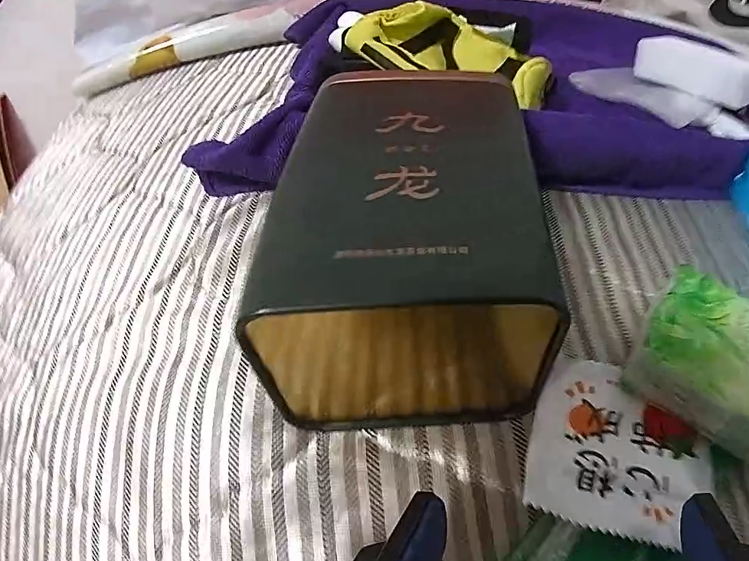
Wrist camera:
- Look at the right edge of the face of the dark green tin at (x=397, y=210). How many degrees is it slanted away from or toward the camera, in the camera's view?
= toward by 4 degrees
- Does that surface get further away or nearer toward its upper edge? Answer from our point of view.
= further away
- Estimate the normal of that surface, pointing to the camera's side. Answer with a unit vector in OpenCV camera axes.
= x=-0.10, y=-0.65, z=-0.76
